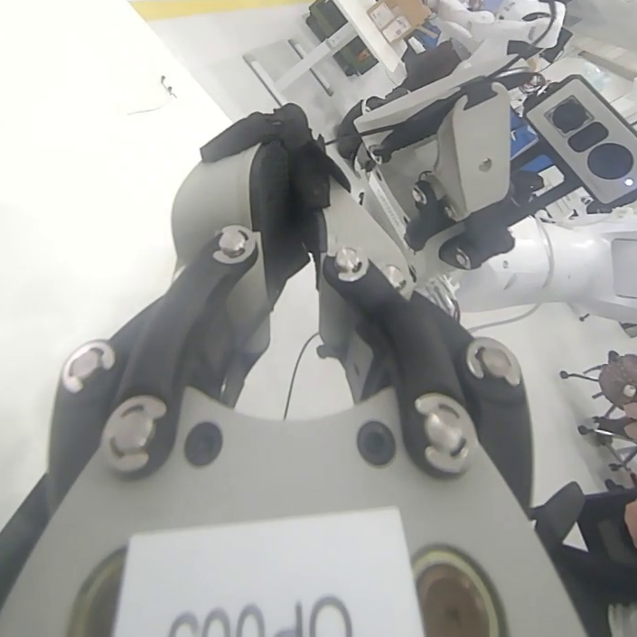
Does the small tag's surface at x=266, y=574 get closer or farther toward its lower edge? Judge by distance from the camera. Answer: Closer
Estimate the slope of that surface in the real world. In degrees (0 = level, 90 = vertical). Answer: 49 deg
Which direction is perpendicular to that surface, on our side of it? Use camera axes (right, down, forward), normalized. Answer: x=0.00, y=-0.59, z=-0.81
